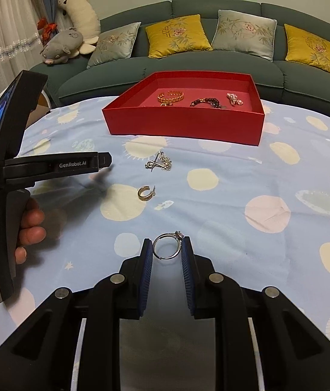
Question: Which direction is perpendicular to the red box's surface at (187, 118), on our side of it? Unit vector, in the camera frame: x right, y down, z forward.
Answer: [-0.31, 0.75, -0.58]

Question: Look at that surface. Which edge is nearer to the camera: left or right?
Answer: right

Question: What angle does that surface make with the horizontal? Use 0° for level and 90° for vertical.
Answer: 90 degrees

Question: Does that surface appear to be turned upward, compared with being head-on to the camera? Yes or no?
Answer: no

